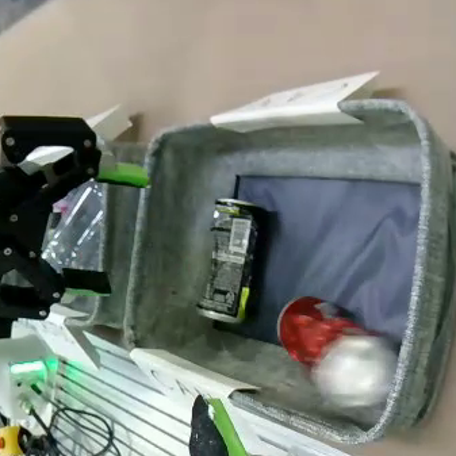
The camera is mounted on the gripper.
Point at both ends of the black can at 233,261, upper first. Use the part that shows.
240,200 and 224,322
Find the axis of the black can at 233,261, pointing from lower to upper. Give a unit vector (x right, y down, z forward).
[0.13, -0.98, 0.14]
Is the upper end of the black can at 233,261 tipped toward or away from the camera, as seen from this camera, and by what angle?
away from the camera by 4 degrees
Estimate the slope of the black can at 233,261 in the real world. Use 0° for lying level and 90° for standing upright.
3 degrees
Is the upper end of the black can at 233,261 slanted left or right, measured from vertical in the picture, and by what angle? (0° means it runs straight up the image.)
right by 8 degrees
